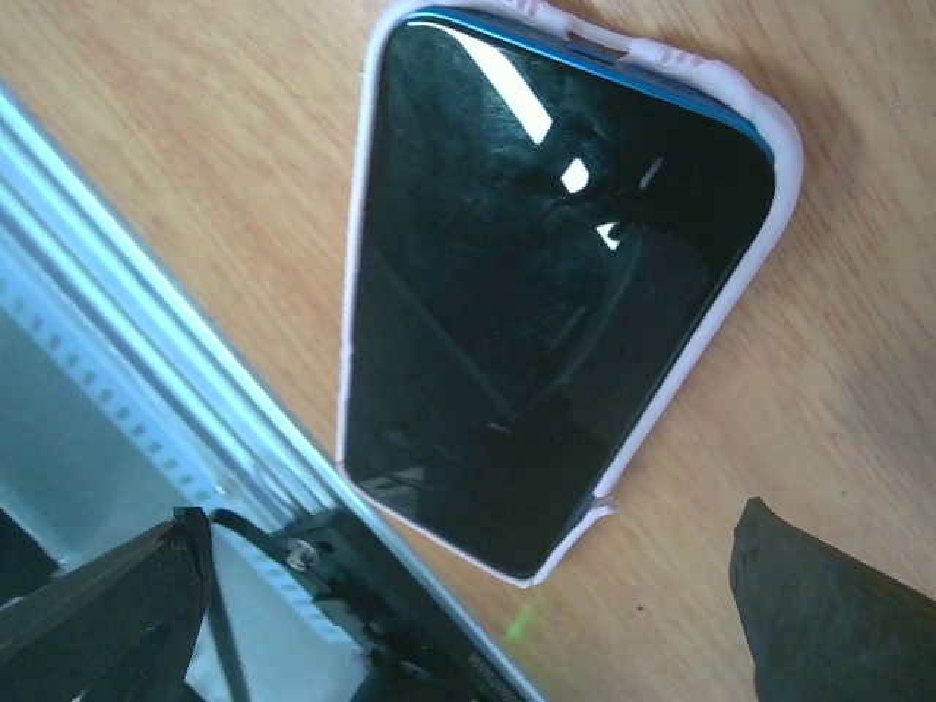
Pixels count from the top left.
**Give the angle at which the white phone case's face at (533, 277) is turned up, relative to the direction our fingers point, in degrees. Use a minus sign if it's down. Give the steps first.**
Normal (right, down, forward): x=-0.45, y=0.56, z=-0.70
Fingers: x=0.00, y=-0.44, z=0.90
Result: -12

